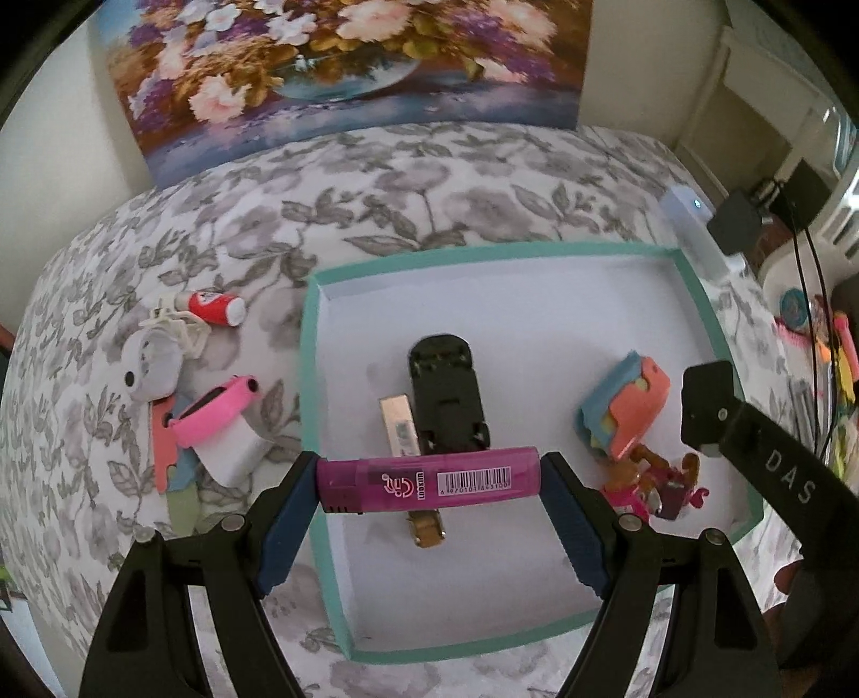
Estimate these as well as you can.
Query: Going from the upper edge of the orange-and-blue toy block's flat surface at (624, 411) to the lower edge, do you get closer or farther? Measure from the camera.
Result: closer
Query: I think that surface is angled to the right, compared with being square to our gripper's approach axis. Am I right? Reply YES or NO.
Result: NO
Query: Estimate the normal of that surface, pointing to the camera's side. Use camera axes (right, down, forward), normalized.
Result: [-0.10, -0.45, -0.89]
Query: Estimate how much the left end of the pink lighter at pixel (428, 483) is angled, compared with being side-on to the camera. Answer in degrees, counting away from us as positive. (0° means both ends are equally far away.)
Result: -2
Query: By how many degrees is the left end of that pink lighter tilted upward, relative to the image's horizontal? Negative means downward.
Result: -6
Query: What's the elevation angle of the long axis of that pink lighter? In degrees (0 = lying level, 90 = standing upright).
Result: 3°
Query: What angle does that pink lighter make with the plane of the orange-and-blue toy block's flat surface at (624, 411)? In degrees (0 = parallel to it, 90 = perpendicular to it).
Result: 8°
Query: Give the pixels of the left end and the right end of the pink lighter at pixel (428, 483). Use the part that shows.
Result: (316, 490) and (540, 467)
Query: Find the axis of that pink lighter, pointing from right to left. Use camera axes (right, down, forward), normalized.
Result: [-0.99, 0.08, -0.08]
